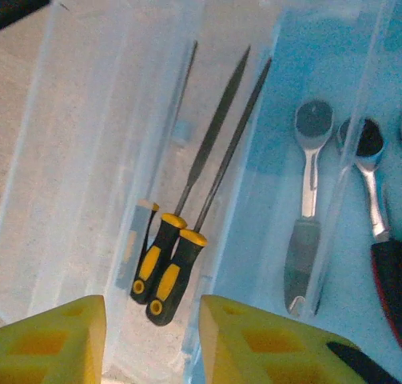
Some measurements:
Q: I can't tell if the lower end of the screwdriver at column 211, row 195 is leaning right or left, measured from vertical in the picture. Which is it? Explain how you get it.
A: Ends: lower column 155, row 324; upper column 270, row 58
Result: Left.
